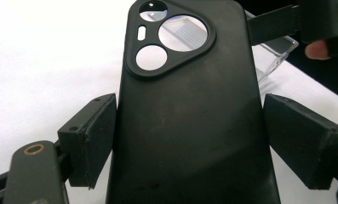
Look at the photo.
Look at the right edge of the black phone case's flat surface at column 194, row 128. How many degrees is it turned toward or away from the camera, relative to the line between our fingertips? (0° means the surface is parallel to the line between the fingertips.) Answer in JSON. {"direction": "toward", "degrees": 2}
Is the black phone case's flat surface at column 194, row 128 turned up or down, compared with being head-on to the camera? up
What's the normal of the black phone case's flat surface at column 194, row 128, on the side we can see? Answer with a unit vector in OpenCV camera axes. [-0.04, -0.29, -0.96]
